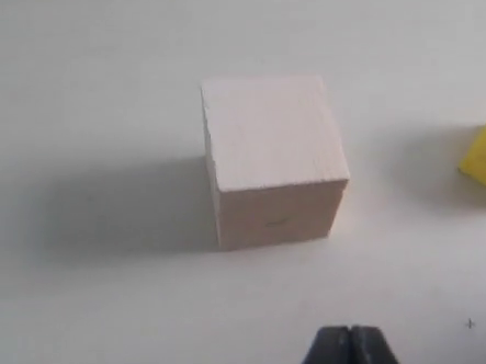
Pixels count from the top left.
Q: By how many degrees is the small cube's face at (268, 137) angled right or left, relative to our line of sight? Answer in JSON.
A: {"direction": "right", "degrees": 6}
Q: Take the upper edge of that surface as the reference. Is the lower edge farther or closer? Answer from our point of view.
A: Closer.
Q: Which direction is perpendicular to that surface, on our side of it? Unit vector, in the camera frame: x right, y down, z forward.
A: (0.05, -0.56, -0.83)
